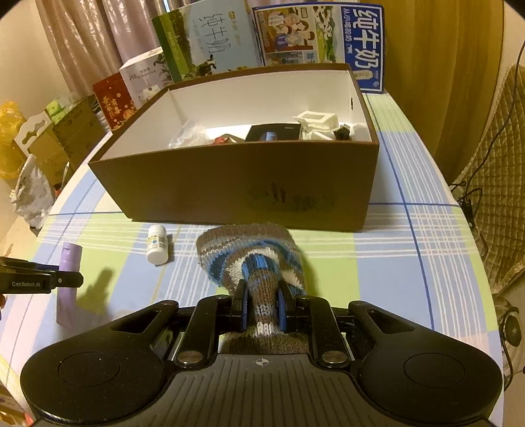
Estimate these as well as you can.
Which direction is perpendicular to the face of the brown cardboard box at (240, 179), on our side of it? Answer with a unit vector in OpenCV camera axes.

(-0.19, 0.77, -0.61)

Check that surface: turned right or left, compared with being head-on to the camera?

Left.

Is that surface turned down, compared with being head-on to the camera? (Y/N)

Y

